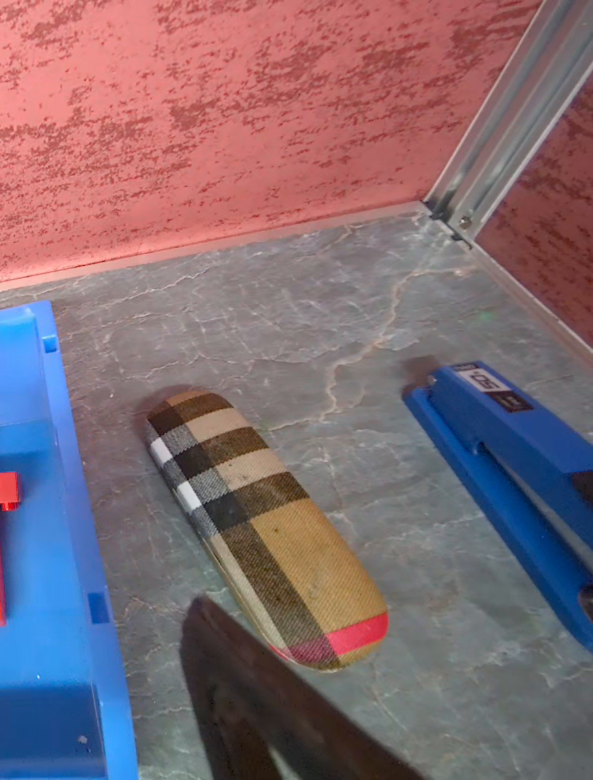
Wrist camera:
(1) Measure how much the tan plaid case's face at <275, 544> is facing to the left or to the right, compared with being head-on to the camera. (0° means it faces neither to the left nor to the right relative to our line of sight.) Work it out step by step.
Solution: Normal (right, down, forward): [0.12, -0.46, -0.88]
Result: Right by 7°
